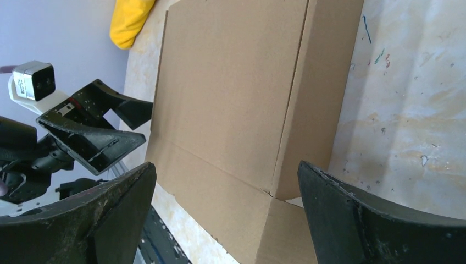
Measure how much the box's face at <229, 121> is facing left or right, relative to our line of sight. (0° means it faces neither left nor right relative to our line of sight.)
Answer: Left by 53 deg
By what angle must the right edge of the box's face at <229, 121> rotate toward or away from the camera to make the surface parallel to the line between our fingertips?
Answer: Turn it away from the camera by 52 deg
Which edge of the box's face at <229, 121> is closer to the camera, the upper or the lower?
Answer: Lower
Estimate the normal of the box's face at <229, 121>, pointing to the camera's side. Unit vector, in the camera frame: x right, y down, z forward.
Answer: (-0.78, -0.08, -0.62)
